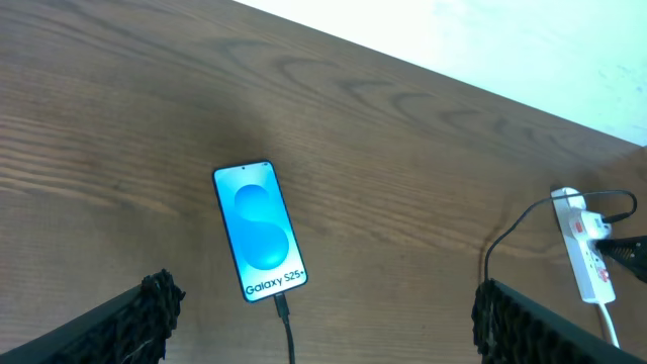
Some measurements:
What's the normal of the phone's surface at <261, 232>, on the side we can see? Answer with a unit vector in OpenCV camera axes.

[0.34, -0.36, -0.87]

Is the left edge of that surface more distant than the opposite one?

no

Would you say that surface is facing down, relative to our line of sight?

no

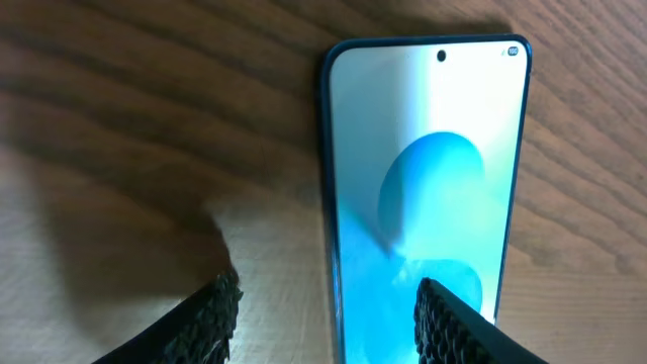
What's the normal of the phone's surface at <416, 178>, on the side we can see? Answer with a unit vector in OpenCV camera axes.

[0.34, 0.28, -0.90]

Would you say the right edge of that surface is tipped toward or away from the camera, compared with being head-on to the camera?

away

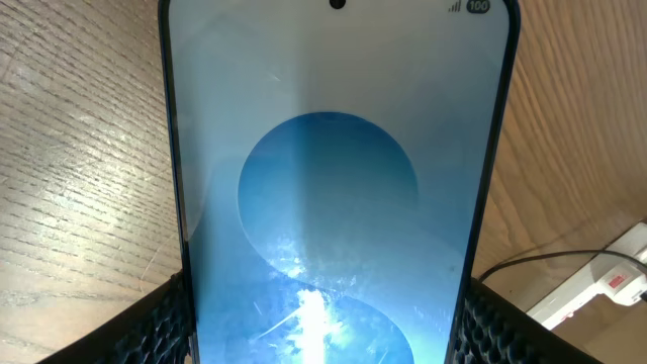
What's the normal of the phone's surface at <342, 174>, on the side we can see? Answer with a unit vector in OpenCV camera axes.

[-0.02, 0.29, -0.96]

